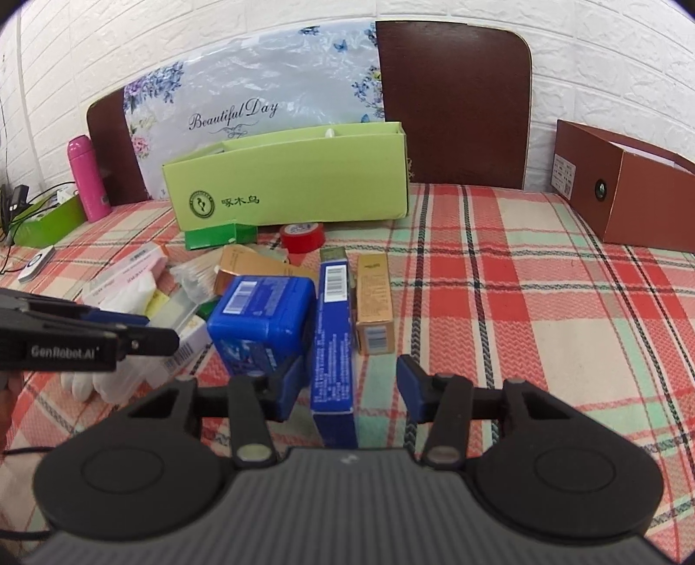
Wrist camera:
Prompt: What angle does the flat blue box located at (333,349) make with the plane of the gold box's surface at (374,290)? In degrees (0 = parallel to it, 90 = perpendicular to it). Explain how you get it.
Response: Ends: lower (331,448); upper (335,249)
Axis, upper to lower (right, down, forward): (0.01, 0.63, -0.77)
Other normal: (-0.14, -0.79, -0.59)
Result: 3 degrees

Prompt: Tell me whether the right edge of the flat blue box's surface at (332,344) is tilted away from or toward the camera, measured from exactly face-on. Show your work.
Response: Normal (right, down, forward): (-0.12, -0.78, -0.61)
Result: toward

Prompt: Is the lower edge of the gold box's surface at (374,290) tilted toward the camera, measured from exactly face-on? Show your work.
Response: Normal (right, down, forward): (-0.14, -0.79, -0.59)
Result: yes

